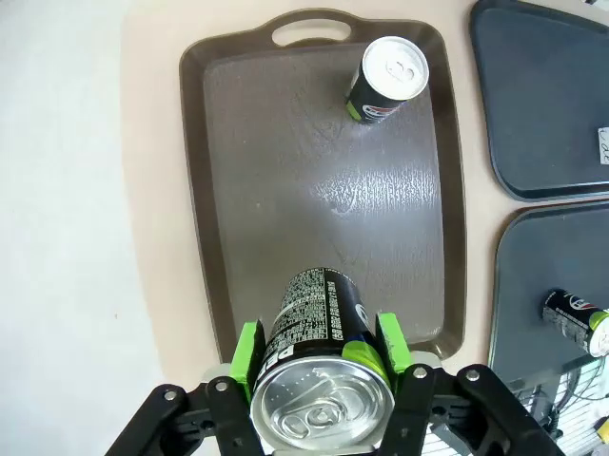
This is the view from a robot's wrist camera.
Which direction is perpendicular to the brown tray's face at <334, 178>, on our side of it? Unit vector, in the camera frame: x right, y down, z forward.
[-0.01, 0.15, -0.99]

